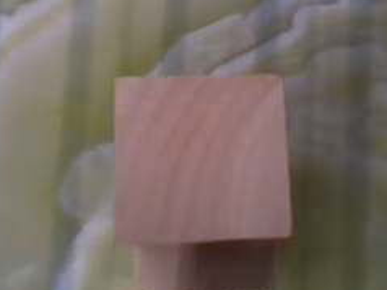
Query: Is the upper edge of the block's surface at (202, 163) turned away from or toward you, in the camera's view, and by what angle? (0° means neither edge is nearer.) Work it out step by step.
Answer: Normal (right, down, forward): [-0.05, -0.15, -0.99]
Result: away from me by 7°
